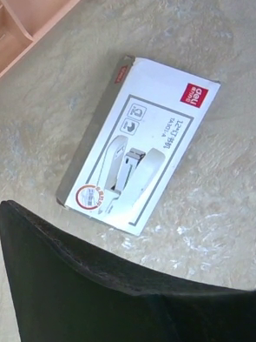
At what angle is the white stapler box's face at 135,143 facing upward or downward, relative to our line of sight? 2 deg downward
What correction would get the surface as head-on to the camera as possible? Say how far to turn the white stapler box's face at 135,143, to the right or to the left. Turn it 16 deg to the left
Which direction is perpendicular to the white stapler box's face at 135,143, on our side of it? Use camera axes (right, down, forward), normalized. (0.26, 0.10, -0.96)
